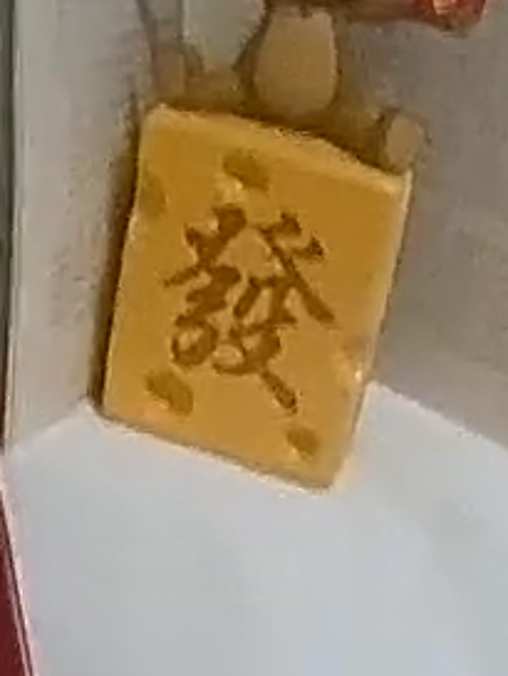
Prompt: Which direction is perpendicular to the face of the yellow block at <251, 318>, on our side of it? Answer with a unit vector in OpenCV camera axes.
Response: x=-0.18, y=0.28, z=-0.94

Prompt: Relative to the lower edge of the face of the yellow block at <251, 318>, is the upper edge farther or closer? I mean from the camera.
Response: closer

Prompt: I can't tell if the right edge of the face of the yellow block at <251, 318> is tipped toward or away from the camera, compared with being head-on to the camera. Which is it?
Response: toward the camera

